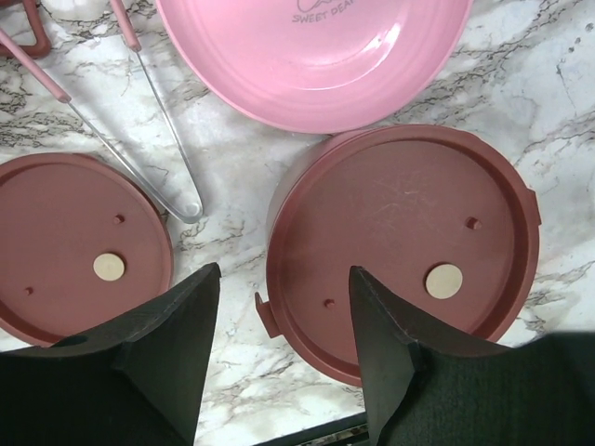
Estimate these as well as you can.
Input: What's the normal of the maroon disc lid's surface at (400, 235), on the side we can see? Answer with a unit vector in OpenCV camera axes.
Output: [0.11, 0.26, -0.96]
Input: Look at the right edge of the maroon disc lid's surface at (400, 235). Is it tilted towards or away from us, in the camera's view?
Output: Away from us.
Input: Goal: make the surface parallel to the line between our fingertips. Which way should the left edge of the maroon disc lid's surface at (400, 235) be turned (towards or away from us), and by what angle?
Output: Turn it away from us by 7°.
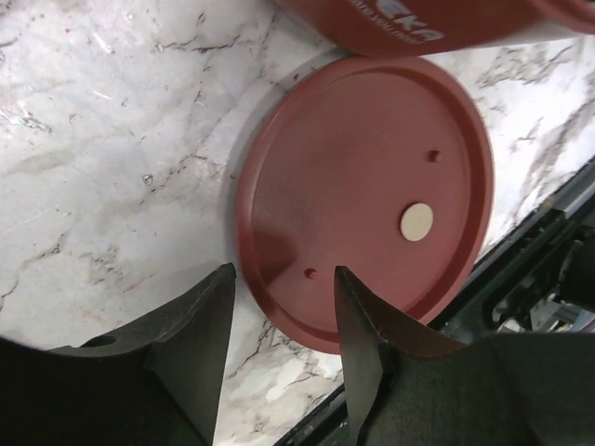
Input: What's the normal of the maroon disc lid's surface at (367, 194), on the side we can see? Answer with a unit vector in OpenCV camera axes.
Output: [0.43, 0.24, -0.87]
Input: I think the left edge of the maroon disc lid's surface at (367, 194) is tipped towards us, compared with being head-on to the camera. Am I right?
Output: Yes.
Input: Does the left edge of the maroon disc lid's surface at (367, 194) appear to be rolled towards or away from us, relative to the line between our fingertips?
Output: Towards us.
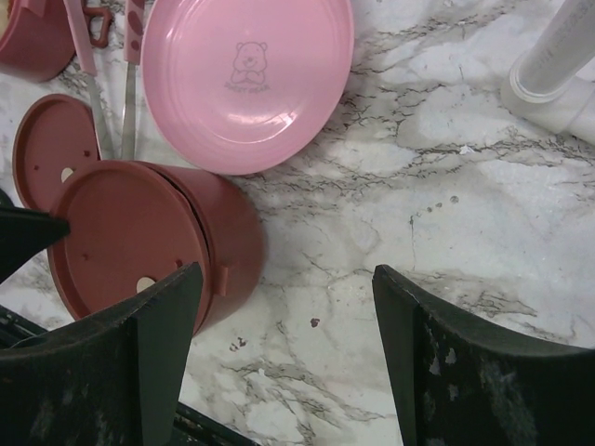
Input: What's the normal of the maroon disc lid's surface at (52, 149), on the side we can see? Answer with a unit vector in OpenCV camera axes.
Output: [-0.40, 0.04, -0.92]
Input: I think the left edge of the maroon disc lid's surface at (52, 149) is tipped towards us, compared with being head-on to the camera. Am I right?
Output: No.
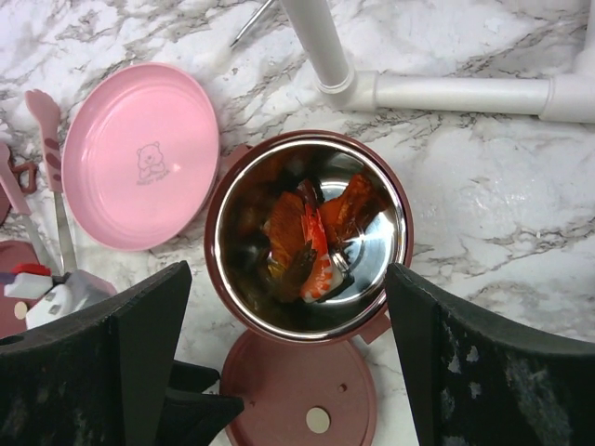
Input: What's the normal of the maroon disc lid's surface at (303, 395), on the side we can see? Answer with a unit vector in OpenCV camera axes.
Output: [-0.34, -0.16, -0.93]
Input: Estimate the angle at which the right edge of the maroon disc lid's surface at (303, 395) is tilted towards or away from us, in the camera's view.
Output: Towards us by 20°.
